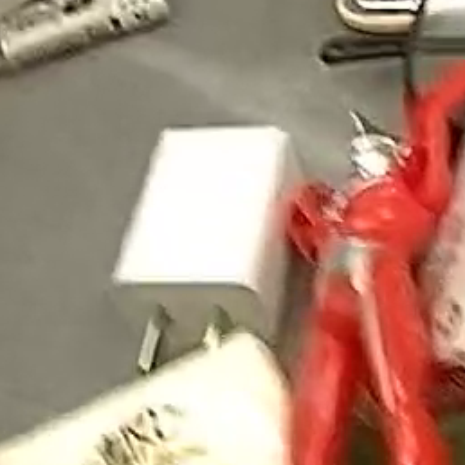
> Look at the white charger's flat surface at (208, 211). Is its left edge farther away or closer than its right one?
farther away
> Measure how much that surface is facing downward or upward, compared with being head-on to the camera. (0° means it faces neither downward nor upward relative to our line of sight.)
42 deg up
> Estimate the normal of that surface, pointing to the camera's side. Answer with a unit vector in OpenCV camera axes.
[-0.25, -0.63, -0.73]
